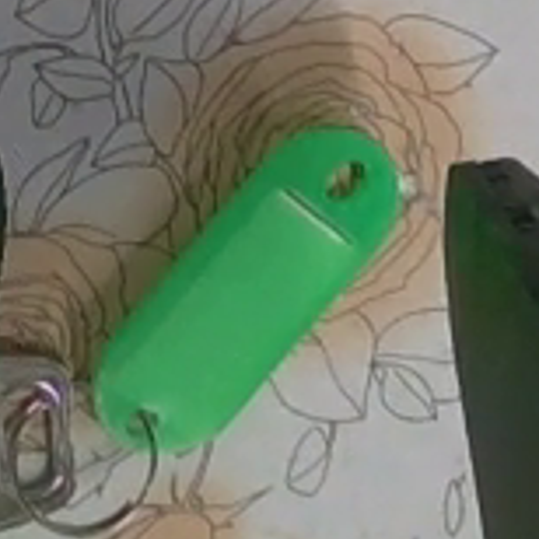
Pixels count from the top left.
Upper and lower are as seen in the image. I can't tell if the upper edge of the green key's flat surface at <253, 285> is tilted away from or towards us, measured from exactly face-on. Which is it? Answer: Towards us.
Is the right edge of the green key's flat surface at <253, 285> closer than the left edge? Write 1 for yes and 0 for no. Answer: 0
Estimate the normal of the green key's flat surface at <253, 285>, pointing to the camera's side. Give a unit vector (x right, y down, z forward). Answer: x=0.35, y=0.42, z=-0.84
